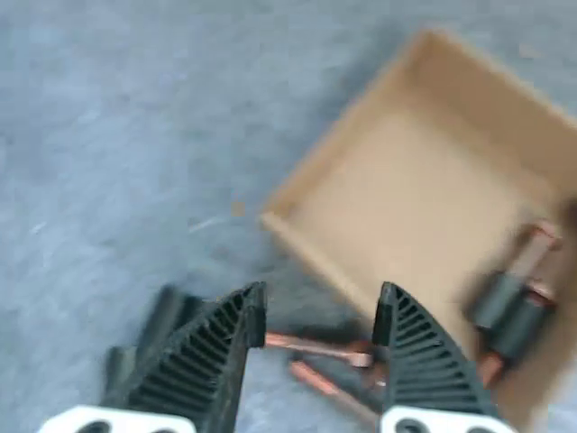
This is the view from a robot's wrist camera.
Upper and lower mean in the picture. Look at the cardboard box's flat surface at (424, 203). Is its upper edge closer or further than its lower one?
Further.
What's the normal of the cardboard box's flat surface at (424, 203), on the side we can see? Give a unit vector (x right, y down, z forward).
[-0.02, -0.24, -0.97]
